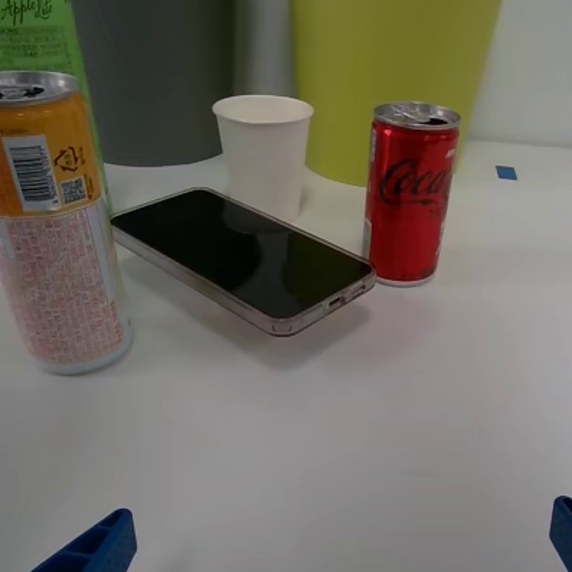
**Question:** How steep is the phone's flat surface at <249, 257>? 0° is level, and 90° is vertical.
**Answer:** 1 degree

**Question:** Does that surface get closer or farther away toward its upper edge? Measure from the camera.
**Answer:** Farther away

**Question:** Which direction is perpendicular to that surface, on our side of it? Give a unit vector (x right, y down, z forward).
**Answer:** (0.00, -0.86, -0.52)

